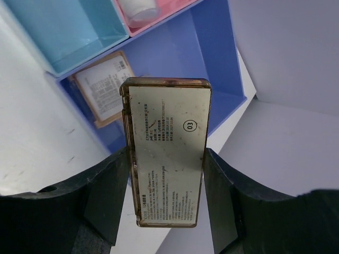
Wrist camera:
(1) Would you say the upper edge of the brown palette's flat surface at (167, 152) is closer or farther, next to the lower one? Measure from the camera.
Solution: closer
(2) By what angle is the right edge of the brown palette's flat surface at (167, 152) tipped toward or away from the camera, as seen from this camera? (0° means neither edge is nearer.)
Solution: 2° toward the camera
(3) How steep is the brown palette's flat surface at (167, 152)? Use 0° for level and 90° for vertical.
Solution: 40°
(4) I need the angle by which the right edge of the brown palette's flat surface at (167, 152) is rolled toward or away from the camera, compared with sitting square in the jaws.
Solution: 1° away from the camera
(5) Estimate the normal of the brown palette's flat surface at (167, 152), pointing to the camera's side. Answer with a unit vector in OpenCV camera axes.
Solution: (-0.02, 0.51, -0.86)
